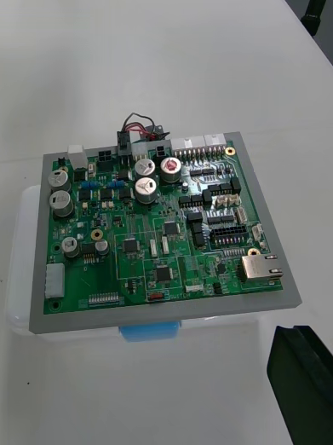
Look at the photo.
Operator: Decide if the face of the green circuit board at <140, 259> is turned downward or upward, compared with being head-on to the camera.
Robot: Upward
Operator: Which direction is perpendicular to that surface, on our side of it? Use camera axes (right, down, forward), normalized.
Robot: [0.01, -0.44, -0.90]
